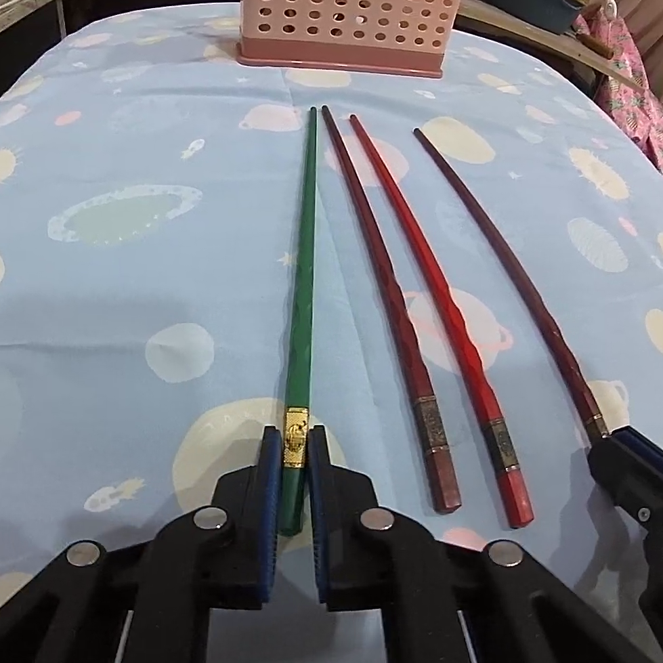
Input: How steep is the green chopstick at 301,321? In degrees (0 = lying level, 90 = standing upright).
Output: 0°
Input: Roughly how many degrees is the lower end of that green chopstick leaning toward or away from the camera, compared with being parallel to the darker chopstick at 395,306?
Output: 2° toward
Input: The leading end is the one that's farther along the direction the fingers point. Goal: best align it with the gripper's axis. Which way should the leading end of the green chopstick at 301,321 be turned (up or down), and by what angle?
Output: turn it 42° down
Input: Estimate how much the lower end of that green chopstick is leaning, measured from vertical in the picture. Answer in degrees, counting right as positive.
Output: -3
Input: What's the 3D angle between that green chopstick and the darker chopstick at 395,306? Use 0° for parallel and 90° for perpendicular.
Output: 10°
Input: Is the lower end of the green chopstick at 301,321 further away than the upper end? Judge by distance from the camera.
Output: no
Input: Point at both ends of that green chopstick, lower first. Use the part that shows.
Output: 289,536 and 313,107
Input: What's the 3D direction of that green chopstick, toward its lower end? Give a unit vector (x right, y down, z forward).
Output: (-0.01, 0.84, -0.54)
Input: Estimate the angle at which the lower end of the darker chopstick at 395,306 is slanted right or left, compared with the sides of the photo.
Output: 17° right
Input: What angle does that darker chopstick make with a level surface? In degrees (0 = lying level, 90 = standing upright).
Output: 0°
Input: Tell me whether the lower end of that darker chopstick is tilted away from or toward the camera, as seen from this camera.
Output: toward
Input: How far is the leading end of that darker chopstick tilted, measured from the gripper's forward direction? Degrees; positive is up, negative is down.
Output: 42
